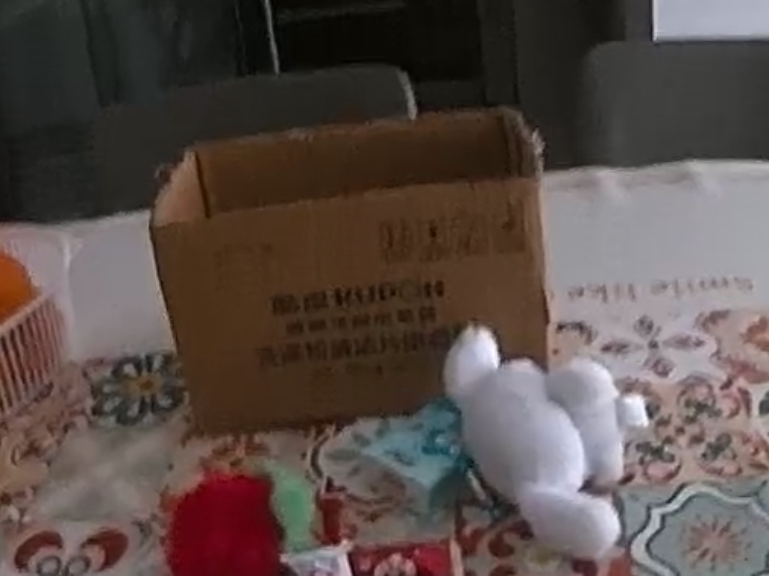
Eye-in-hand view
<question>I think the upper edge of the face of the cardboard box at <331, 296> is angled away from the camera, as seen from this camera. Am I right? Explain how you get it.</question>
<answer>Normal (right, down, forward): (-0.03, 0.48, -0.88)
Result: no</answer>
